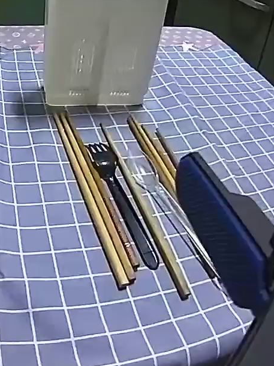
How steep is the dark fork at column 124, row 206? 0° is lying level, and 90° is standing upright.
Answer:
2°.
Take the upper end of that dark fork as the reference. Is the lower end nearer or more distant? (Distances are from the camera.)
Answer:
Nearer.
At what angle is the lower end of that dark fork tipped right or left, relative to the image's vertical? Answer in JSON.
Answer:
{"direction": "right", "degrees": 25}
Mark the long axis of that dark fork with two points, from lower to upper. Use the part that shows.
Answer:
column 154, row 269 and column 93, row 142
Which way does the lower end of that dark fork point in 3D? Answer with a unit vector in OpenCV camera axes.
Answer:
x=0.40, y=0.73, z=-0.55
